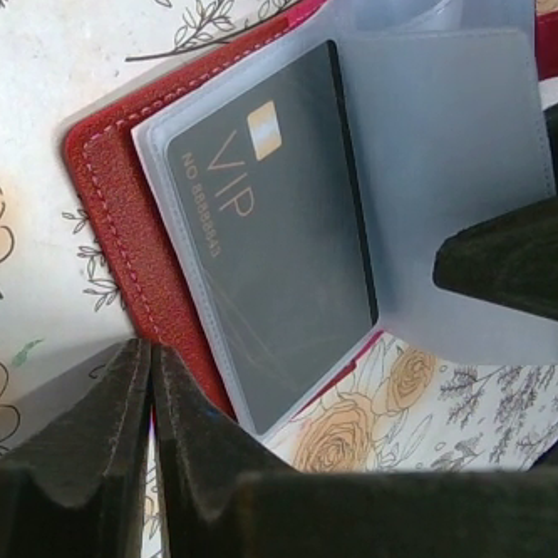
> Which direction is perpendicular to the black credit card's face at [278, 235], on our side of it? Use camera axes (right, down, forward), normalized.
x=0.71, y=0.27, z=-0.65
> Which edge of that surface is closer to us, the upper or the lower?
The upper edge
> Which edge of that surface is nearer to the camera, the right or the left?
The left edge
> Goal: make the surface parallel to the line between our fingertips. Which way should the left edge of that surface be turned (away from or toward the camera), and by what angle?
Turn it away from the camera by 35 degrees
